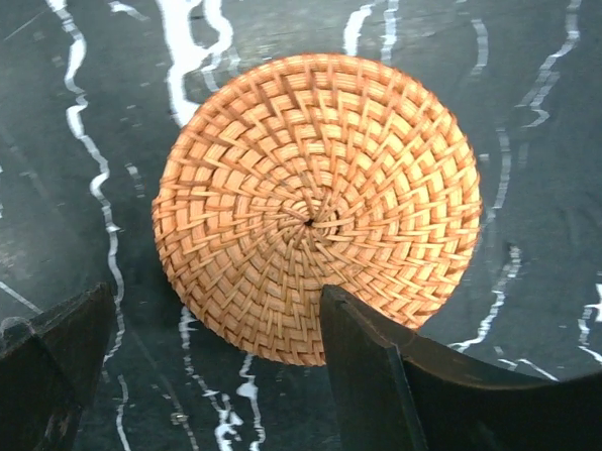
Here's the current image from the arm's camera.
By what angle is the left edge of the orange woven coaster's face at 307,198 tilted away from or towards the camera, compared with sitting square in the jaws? Away by 6 degrees
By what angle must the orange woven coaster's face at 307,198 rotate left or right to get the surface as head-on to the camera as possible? Turn it left by 4 degrees
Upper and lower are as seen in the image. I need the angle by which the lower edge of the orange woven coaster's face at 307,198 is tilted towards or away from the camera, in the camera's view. Away by 9 degrees
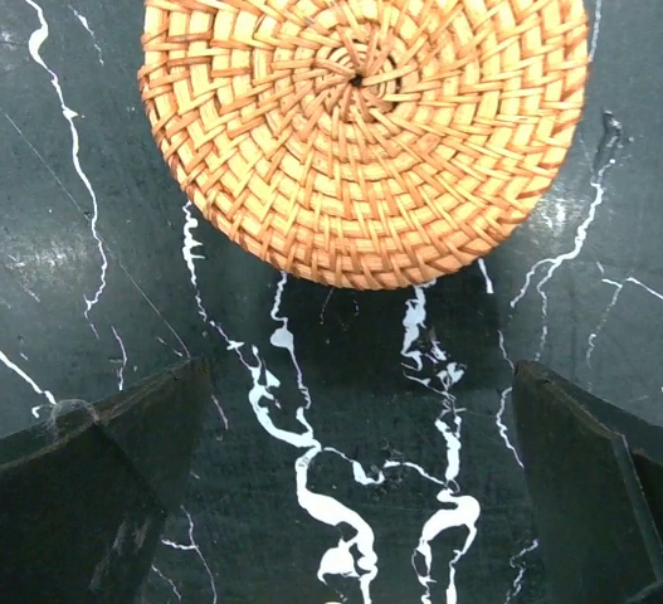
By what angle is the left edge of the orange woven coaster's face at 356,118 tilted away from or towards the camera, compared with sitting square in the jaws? Away by 3 degrees
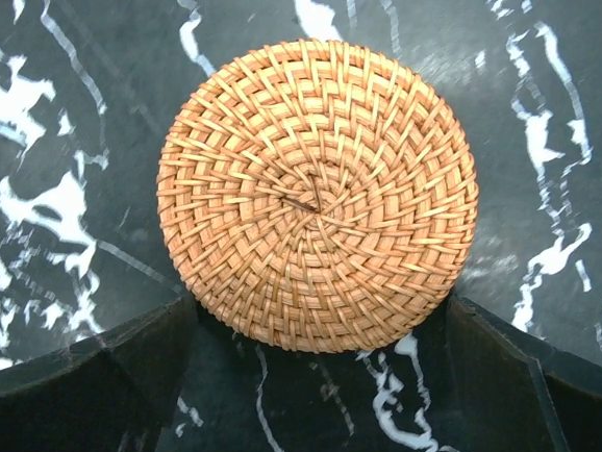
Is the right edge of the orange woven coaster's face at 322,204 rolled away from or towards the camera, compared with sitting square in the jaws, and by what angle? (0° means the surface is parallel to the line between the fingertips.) Towards by 3 degrees
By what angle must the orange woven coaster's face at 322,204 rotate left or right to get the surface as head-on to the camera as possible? Turn it right by 4 degrees
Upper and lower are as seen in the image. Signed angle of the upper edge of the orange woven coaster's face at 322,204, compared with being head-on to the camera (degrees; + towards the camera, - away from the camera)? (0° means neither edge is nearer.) 2
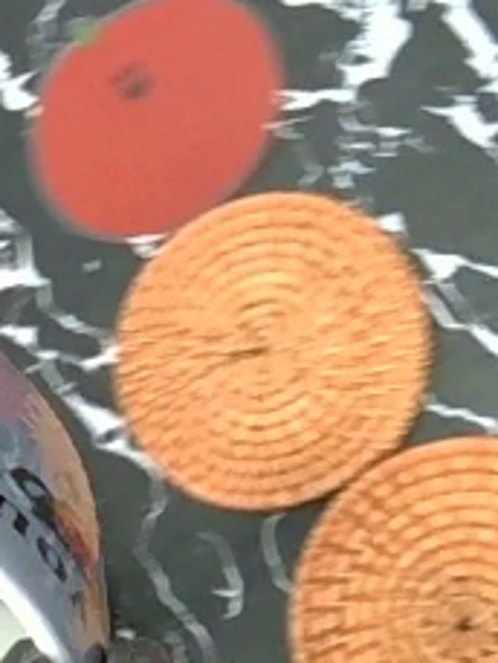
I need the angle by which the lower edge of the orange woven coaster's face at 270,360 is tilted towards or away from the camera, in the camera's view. Towards by 11 degrees
